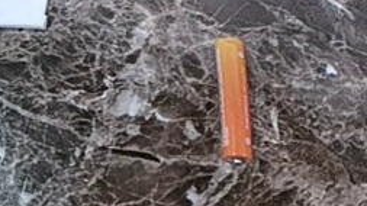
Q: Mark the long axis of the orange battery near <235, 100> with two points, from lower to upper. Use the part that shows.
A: <238, 162> and <229, 38>
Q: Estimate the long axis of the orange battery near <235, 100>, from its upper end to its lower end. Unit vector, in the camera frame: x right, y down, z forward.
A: x=0.01, y=0.92, z=-0.39
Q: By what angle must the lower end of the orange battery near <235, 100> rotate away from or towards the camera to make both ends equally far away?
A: Turn it away from the camera by 24 degrees
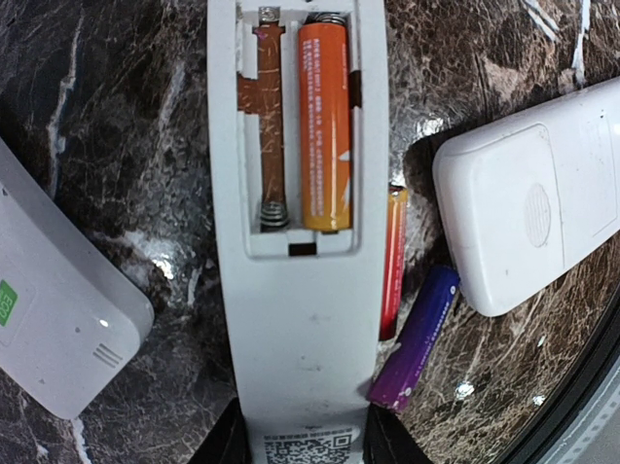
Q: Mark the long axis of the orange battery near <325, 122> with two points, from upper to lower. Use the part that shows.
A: <323, 14> and <325, 231>
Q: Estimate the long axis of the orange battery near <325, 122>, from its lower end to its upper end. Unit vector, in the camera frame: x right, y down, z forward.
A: x=0.00, y=-0.97, z=-0.25
